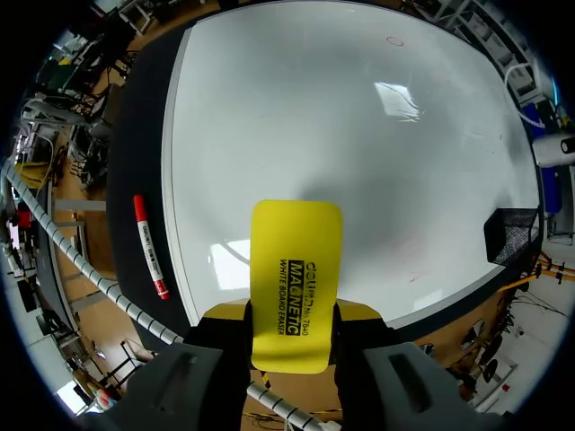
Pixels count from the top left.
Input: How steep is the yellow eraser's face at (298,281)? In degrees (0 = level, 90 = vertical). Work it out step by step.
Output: Normal (right, down, forward): (-0.04, -0.12, -0.99)
Up: (-0.07, 0.01, -1.00)
Result: 8°
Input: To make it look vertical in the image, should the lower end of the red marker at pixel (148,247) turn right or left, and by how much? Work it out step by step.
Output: Ends: lower (166,299); upper (137,194)
Result: turn it 15° left
